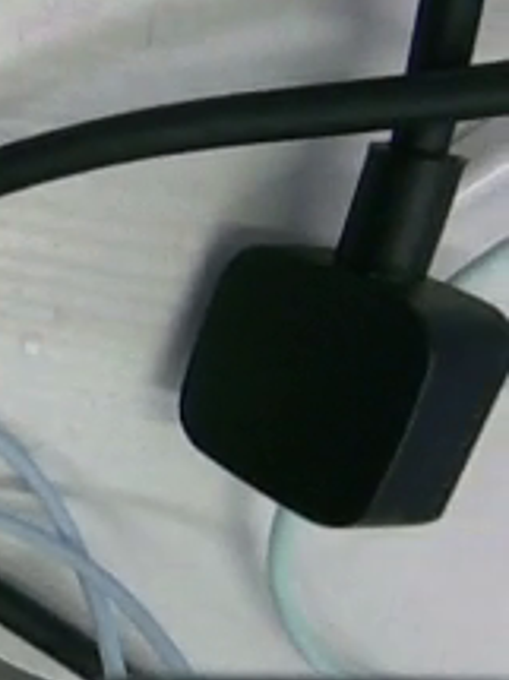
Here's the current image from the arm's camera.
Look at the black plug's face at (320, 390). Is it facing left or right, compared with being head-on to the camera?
left
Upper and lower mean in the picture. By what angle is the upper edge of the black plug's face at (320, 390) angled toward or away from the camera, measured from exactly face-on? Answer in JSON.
{"direction": "toward", "degrees": 5}
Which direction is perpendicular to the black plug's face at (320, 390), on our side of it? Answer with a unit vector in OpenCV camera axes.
x=-0.54, y=0.05, z=-0.84
